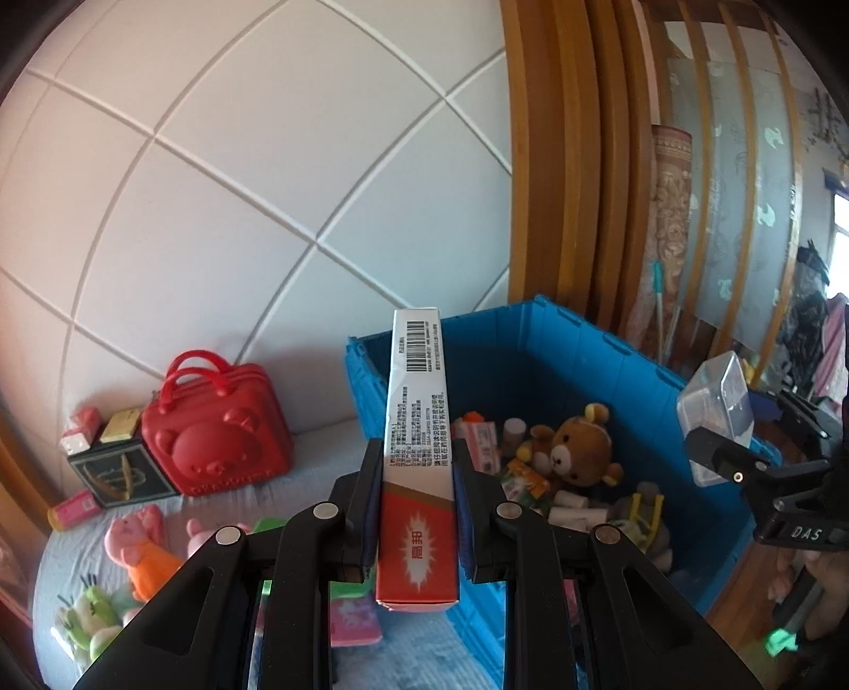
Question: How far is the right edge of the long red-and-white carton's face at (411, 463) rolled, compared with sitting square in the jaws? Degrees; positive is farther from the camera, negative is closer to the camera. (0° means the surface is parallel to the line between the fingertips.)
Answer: -2

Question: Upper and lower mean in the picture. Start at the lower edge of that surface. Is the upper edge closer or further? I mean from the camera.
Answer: Further.

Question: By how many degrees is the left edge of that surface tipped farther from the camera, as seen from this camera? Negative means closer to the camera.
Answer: 2

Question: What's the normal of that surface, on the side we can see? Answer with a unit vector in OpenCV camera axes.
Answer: [-0.01, -0.74, -0.67]

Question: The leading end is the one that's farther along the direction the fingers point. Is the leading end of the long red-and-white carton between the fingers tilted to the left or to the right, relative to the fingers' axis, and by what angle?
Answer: 0°.

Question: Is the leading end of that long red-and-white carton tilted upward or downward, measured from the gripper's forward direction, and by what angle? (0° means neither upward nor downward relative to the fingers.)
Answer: 30° upward.

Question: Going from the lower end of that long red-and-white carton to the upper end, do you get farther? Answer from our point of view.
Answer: Yes.

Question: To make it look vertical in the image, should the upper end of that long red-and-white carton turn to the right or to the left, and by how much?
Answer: 0°.

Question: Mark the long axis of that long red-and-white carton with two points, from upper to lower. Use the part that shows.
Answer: (417, 308) and (415, 611)

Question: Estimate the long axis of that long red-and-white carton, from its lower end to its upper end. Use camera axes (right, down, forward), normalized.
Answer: [-0.01, -0.67, 0.74]

